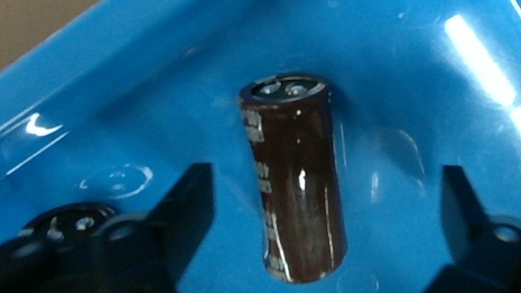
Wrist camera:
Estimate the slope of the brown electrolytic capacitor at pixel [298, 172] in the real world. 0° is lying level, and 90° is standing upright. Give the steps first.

Ends: upper [290, 74]; lower [306, 283]
Axis, lower to upper (right, down, forward): [-0.11, -0.91, -0.40]
Up: [-0.21, 0.43, -0.88]
Result: 1°

